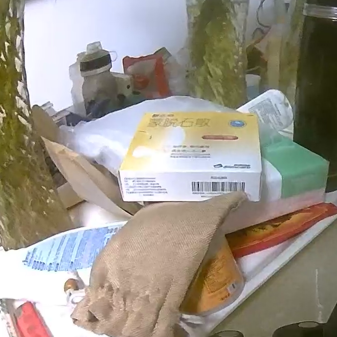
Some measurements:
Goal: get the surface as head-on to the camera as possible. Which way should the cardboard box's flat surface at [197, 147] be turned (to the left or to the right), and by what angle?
turn it 2 degrees right

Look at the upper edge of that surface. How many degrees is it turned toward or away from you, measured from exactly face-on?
59 degrees away

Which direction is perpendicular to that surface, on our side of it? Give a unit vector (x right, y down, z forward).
x=-0.08, y=-0.83, z=-0.56

